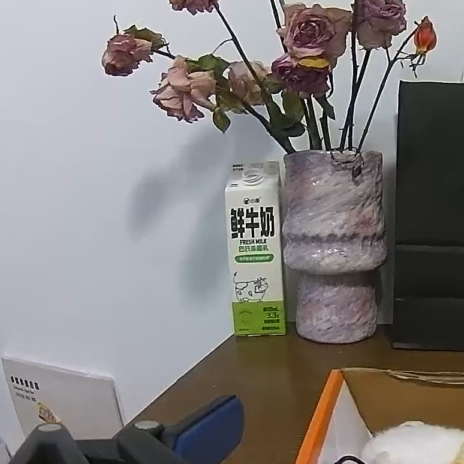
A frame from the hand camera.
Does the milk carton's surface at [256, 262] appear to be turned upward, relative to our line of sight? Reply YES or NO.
NO

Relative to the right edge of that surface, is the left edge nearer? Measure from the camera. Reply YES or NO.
NO

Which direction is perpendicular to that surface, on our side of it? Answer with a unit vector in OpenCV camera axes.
x=-0.21, y=0.09, z=-0.97

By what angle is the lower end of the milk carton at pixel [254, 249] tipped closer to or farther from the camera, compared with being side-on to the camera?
7° farther

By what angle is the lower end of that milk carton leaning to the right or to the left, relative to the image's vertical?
4° right

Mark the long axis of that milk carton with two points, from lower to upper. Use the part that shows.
[261, 335] and [250, 163]

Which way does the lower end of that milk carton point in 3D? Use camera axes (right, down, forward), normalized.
x=0.07, y=1.00, z=0.07

